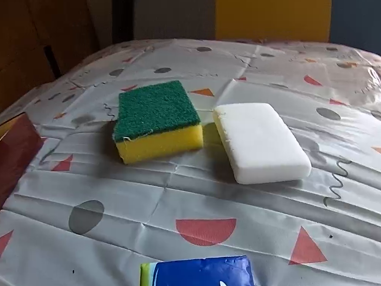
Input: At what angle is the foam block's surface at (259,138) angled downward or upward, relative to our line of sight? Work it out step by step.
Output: Normal (right, down, forward): (-0.12, -0.80, -0.59)
Result: 55° upward.
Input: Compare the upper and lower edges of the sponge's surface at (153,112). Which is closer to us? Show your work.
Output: Normal (right, down, forward): (-0.08, -0.80, -0.60)
Result: The lower edge.
